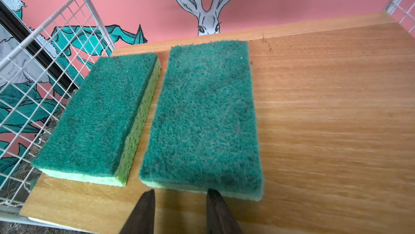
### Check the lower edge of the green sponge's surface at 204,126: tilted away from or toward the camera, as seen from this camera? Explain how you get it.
Normal (right, down, forward): x=-0.09, y=-0.54, z=-0.84
Result: toward

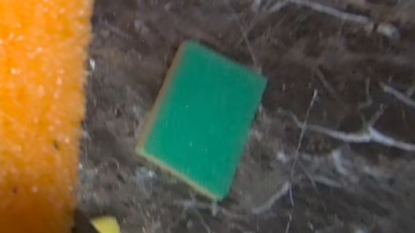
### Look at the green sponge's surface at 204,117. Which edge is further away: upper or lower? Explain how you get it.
Normal (right, down, forward): x=0.41, y=-0.21, z=-0.89
Result: upper

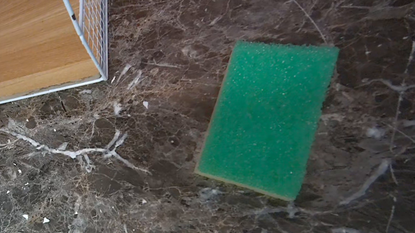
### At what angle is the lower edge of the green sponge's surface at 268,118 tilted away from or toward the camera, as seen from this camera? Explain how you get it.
Normal (right, down, forward): x=0.02, y=-0.37, z=-0.93
Result: toward by 21°

